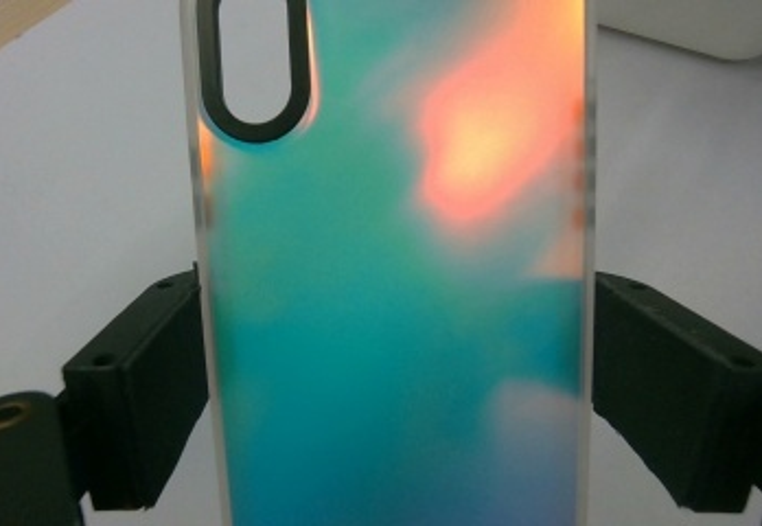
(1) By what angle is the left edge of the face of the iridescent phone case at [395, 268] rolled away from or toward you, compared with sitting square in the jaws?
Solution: 1° toward
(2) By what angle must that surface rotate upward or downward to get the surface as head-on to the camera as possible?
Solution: turn it 9° up
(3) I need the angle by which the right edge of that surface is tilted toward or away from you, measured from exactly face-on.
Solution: 5° away
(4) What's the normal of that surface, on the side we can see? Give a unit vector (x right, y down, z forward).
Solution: (0.06, 0.14, -0.99)
